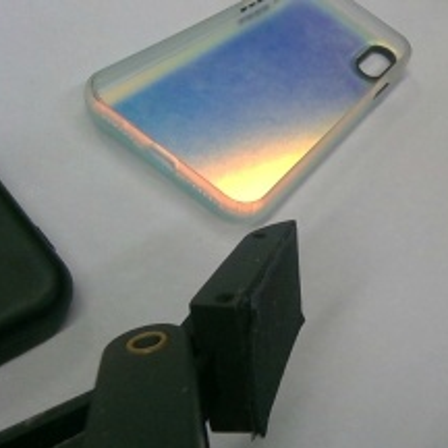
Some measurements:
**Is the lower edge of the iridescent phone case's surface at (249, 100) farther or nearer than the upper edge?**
Nearer.

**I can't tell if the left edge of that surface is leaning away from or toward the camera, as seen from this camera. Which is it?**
Toward.

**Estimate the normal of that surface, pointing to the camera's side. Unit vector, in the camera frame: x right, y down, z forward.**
(0.12, -0.50, -0.86)

